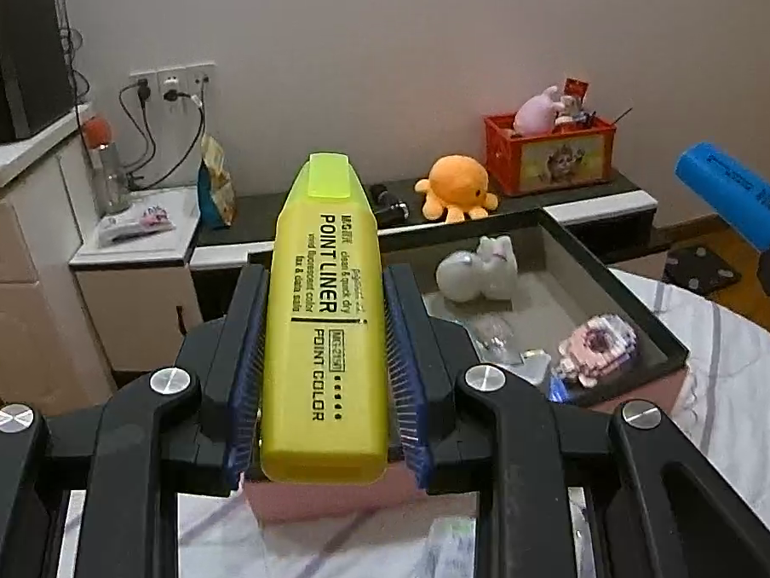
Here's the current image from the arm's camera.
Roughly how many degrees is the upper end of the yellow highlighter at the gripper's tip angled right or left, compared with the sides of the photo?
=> Right by 1 deg.
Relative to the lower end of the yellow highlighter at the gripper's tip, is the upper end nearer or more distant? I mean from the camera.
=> More distant.
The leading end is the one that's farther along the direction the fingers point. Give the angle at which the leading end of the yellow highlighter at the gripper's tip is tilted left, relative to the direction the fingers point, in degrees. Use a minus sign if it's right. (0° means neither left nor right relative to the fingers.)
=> -2
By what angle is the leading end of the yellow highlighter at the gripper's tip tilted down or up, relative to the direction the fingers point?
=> Up by 18 deg.
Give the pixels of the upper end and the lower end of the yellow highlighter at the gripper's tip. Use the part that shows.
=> (330,153) and (322,483)
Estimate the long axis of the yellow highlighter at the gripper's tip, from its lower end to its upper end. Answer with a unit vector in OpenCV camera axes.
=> [-0.07, -0.75, 0.66]
